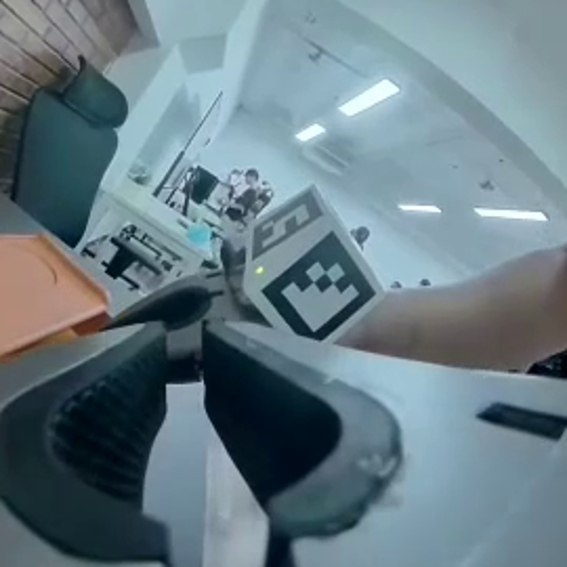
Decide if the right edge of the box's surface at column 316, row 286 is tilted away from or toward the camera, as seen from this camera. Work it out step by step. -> Normal (right, down, forward): [0.32, 0.31, -0.90]
Result: away
